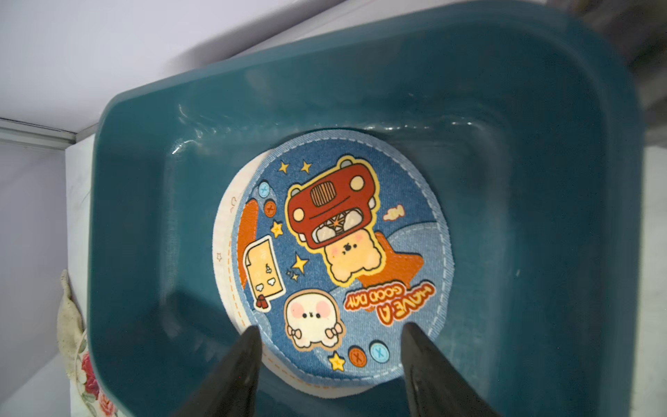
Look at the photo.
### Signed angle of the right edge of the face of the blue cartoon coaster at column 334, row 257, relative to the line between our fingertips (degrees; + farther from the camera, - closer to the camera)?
-24

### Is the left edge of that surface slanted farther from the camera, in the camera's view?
yes

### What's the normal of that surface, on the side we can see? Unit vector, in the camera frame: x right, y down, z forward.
(-0.39, -0.02, -0.92)

